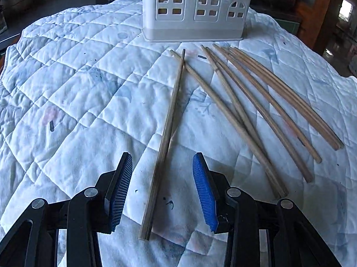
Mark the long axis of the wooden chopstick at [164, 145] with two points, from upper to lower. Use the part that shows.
[184, 49] and [142, 240]

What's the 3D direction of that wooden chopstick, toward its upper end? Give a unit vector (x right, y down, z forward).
(0.13, -0.82, 0.56)

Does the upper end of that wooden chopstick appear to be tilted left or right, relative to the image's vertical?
Right.

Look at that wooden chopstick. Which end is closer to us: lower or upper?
The lower end.

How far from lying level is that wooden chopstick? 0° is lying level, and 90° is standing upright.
1°.

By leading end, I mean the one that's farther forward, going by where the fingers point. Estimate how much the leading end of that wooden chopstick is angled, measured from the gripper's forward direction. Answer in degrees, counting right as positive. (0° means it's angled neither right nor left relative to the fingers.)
13

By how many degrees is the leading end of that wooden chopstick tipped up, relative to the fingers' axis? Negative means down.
34

